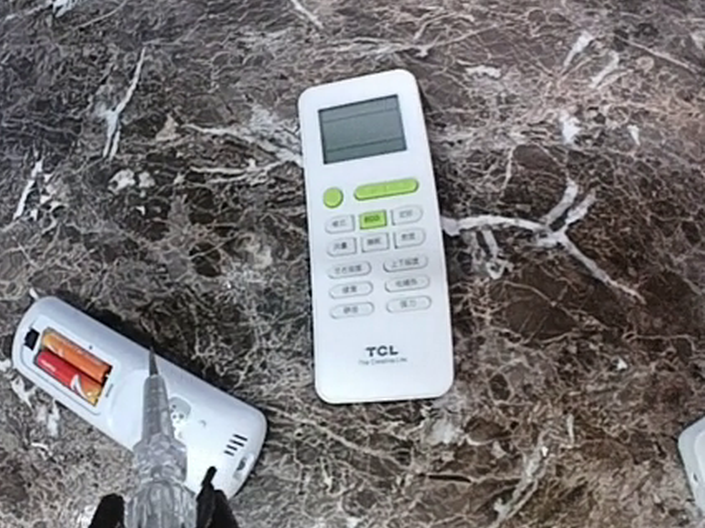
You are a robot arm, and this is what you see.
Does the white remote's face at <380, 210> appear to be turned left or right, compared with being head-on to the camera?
left
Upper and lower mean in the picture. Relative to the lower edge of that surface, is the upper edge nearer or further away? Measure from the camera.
further away
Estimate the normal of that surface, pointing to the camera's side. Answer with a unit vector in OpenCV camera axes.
(-0.20, -0.20, -0.96)
